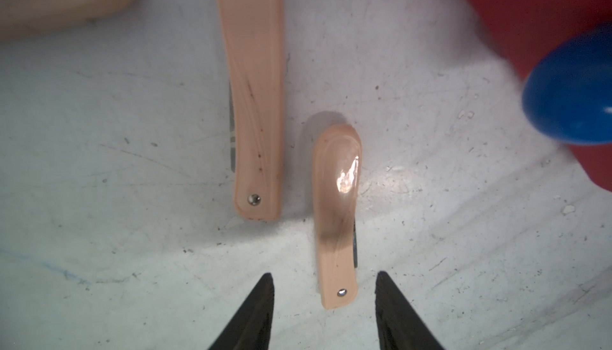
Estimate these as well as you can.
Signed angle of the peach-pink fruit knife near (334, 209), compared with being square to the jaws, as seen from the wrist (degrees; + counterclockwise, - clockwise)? 3
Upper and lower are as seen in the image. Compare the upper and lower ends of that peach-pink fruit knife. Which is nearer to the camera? the upper end
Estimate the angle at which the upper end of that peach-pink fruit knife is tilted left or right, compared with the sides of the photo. left by 2°
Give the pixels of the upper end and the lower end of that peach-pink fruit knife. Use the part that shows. (332, 124) and (337, 309)
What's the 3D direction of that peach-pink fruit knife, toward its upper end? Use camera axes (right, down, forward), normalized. [-0.07, -0.90, -0.44]
